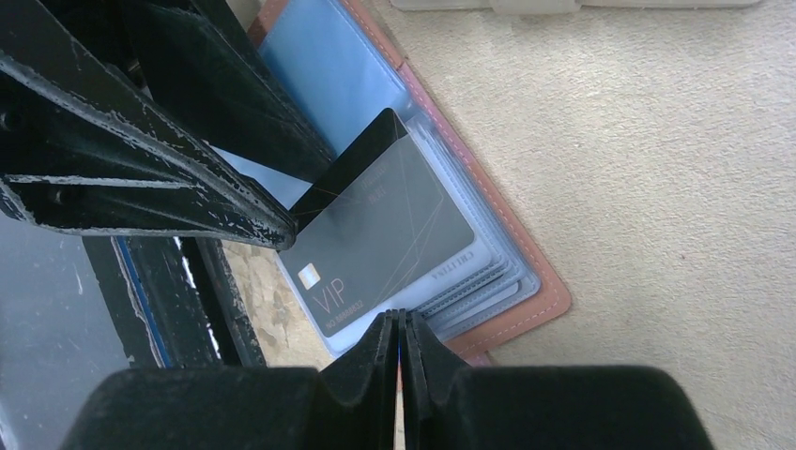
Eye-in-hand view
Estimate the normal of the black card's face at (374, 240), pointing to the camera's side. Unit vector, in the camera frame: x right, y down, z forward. x=-0.53, y=0.17, z=-0.83
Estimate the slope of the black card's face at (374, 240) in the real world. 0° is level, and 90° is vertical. 3 degrees
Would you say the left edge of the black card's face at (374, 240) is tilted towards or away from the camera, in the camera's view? away
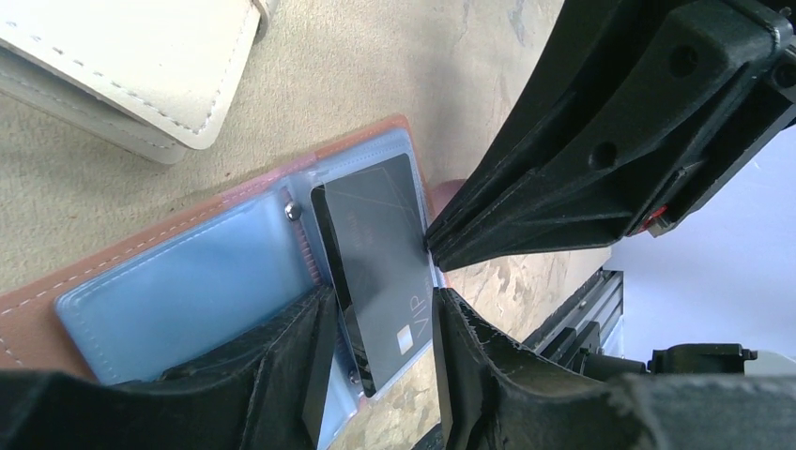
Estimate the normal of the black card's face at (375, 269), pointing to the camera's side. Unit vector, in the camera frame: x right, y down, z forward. x=0.74, y=0.05, z=-0.67
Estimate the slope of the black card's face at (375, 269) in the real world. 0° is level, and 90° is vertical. 5 degrees
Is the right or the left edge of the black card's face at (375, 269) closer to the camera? left
